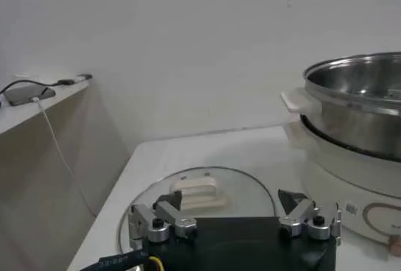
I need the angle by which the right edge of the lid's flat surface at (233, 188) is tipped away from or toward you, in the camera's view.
Toward me by 8 degrees
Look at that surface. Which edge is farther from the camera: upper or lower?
The upper edge
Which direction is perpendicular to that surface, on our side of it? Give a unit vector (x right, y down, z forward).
[-0.15, -0.88, -0.44]
